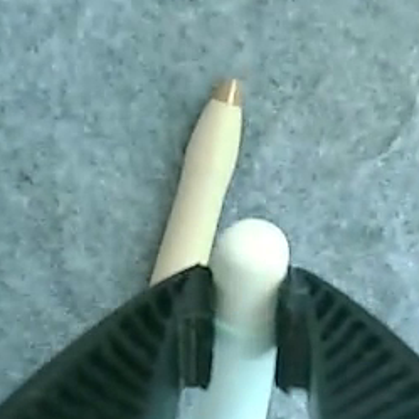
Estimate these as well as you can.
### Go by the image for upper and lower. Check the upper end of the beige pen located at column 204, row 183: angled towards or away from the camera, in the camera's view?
towards

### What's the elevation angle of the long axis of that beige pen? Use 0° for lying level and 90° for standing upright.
2 deg

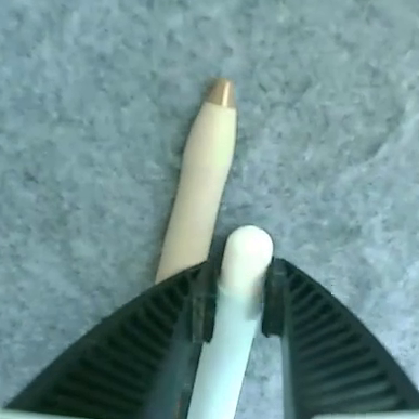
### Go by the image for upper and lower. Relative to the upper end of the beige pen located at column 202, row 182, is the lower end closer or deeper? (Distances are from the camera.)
deeper

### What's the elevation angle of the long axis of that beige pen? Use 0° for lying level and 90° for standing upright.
0 deg

